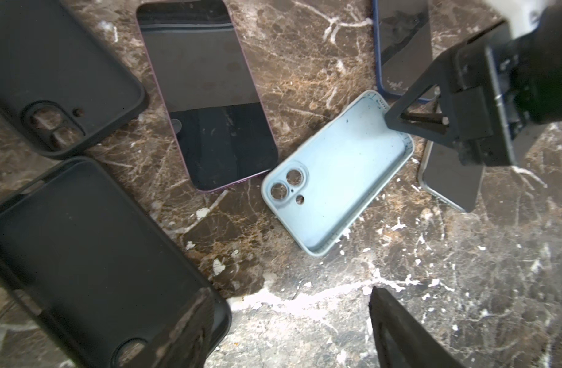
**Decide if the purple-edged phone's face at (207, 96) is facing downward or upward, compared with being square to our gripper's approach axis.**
up

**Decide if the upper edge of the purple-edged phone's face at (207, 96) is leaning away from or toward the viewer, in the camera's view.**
away

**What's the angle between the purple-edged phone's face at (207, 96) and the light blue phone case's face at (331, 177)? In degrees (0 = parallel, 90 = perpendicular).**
1°

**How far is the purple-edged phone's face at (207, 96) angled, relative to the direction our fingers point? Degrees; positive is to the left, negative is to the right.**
-17

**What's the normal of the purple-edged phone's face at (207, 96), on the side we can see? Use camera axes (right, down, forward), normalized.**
x=0.20, y=-0.14, z=-0.97

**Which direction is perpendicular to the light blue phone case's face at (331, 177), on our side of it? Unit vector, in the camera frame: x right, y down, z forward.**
x=0.19, y=-0.16, z=-0.97

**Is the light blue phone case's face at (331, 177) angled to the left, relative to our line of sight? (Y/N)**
N

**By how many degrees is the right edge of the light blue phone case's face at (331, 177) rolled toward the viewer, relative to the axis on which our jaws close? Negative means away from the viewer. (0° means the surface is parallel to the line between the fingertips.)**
-14

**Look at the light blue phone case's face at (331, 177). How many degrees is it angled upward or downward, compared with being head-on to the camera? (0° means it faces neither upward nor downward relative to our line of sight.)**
12° up

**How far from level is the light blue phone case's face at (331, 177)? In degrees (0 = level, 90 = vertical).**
1°

